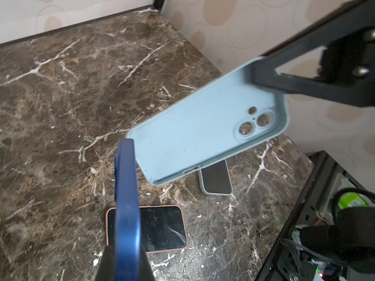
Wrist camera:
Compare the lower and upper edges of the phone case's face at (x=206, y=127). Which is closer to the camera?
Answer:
the upper edge
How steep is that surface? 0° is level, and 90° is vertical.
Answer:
55 degrees
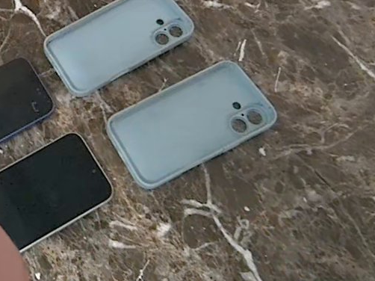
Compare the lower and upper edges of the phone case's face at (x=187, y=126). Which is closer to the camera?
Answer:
the lower edge
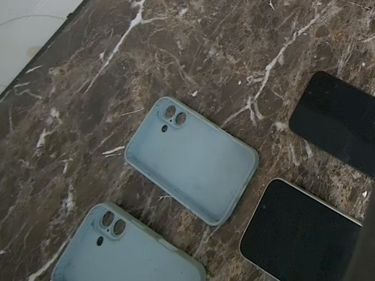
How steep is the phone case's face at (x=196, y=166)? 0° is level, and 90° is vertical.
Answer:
2 degrees
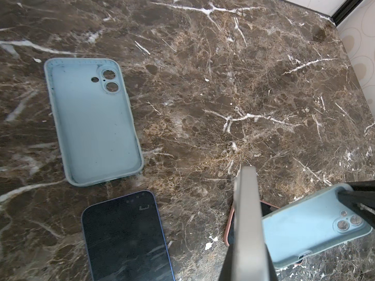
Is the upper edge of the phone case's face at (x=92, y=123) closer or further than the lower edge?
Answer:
further
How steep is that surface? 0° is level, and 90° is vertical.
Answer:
1 degree
